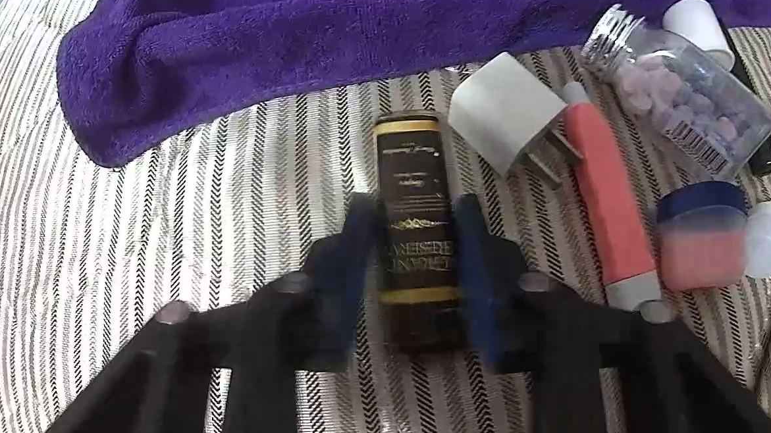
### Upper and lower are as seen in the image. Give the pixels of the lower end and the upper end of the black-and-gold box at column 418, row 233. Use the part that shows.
column 426, row 354 and column 409, row 110

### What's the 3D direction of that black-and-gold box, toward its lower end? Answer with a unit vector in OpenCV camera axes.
(0.03, 0.95, -0.31)

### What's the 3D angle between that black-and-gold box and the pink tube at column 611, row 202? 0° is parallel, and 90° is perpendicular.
3°

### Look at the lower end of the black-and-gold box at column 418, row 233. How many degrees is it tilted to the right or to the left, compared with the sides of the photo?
right by 4°

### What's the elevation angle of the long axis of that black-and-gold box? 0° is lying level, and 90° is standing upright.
2°

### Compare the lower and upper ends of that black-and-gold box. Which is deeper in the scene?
upper

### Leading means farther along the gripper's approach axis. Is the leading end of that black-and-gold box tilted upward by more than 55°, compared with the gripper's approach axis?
nope

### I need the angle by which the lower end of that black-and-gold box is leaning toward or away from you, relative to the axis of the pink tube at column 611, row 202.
0°

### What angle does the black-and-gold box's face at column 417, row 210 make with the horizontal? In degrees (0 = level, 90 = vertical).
3°

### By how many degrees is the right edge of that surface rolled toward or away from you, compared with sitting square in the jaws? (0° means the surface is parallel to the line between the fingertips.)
toward by 2°

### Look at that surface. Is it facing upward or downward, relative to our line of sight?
up

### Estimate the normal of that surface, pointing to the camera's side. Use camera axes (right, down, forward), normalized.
(-0.08, -0.32, -0.94)

